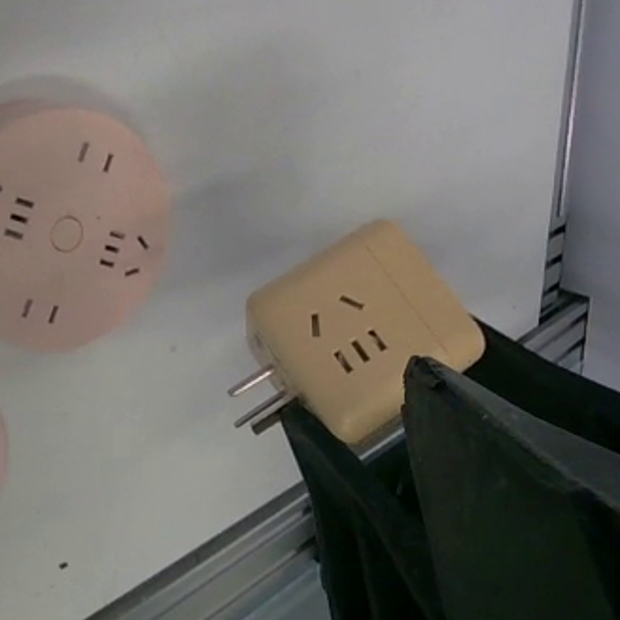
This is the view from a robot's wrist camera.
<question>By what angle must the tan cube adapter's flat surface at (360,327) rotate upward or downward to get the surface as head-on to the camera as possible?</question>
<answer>turn it 17° down</answer>
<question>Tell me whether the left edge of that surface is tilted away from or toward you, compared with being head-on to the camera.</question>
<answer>toward</answer>
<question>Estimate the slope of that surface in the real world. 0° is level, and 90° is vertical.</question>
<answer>56°</answer>
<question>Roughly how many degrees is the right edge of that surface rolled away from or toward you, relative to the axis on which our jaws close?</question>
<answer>1° toward</answer>
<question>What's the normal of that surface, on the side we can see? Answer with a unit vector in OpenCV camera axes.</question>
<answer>[0.09, -0.32, -0.94]</answer>
